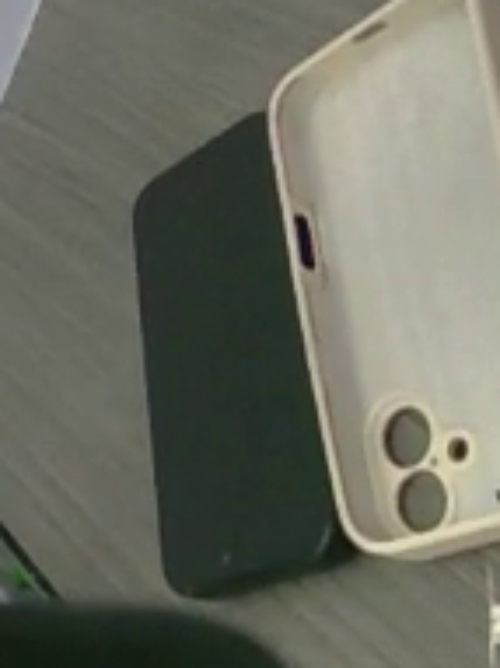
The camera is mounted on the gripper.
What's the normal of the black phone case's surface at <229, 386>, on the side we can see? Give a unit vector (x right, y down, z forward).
(-0.79, -0.20, -0.58)
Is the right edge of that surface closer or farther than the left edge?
closer
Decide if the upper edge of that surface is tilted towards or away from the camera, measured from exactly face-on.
away from the camera
